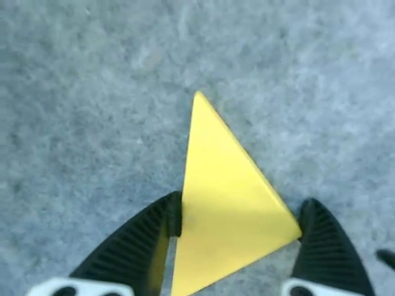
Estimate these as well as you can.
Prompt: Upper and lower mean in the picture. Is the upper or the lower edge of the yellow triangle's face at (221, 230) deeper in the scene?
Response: Lower.

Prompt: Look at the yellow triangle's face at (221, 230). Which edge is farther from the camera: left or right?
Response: Left.

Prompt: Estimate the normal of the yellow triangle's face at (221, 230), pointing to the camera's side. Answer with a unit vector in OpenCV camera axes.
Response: x=-0.20, y=0.27, z=-0.94

